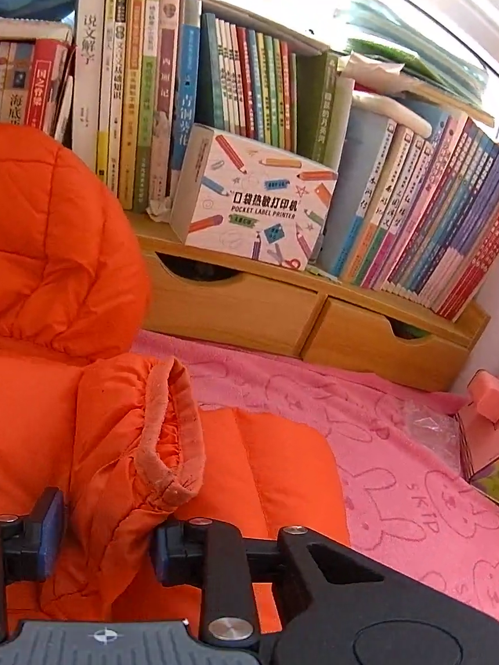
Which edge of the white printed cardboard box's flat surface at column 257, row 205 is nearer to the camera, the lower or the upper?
The upper edge
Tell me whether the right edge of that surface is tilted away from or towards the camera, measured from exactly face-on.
Away from the camera
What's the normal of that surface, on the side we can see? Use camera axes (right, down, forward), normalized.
x=0.35, y=0.52, z=-0.78
